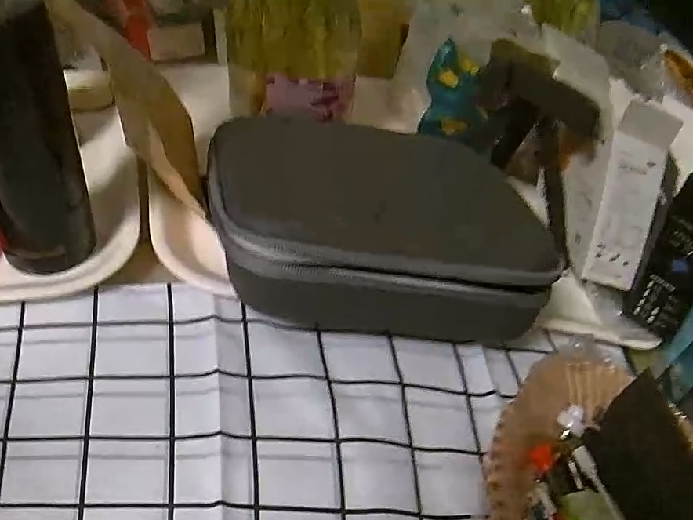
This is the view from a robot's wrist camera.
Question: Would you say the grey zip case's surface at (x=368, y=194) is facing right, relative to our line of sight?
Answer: yes

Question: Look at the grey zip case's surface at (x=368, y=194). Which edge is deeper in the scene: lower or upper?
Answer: the upper edge

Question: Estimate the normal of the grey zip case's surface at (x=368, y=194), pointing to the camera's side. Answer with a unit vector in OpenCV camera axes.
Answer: (0.15, -0.74, -0.65)

